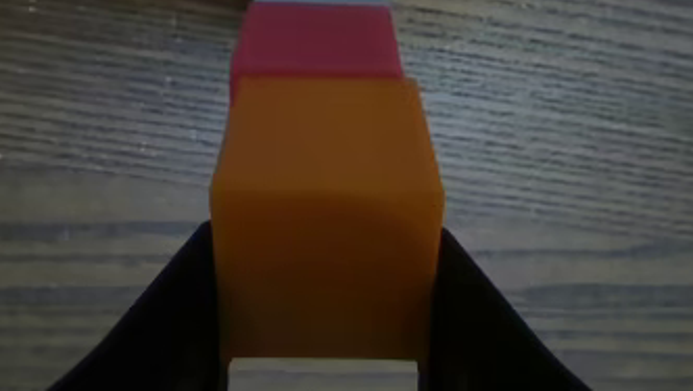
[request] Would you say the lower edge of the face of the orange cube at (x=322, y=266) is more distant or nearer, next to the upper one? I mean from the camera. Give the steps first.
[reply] Normal (right, down, forward): [-0.01, 0.51, -0.86]
Result: More distant.
